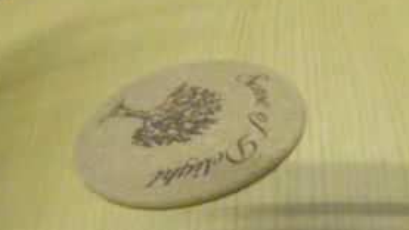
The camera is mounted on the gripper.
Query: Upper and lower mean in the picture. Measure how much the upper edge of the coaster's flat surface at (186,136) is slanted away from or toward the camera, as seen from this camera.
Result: Away by 43°.
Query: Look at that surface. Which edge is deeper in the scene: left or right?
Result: Left.
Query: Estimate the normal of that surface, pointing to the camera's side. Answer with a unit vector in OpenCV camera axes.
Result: (-0.19, -0.71, -0.68)
